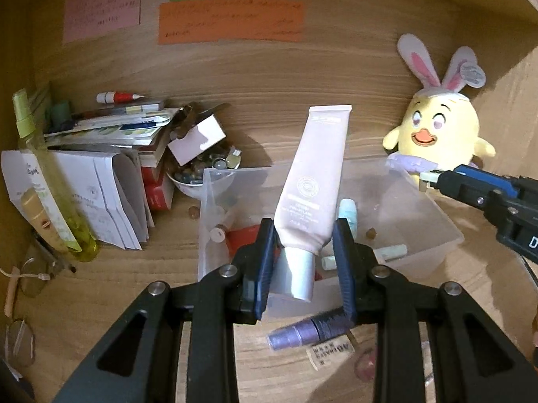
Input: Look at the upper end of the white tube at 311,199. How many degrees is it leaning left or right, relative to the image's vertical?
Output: Right by 14°.
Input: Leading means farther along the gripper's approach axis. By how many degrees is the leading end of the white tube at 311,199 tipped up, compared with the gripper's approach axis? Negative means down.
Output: 31
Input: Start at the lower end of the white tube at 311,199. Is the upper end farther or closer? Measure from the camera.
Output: Farther.
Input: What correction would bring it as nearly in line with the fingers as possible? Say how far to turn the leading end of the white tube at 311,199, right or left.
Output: Turn it left by 15°.
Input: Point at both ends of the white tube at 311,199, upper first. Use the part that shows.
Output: 335,102 and 285,296
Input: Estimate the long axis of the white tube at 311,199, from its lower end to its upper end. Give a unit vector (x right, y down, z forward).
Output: (0.31, -0.80, 0.52)
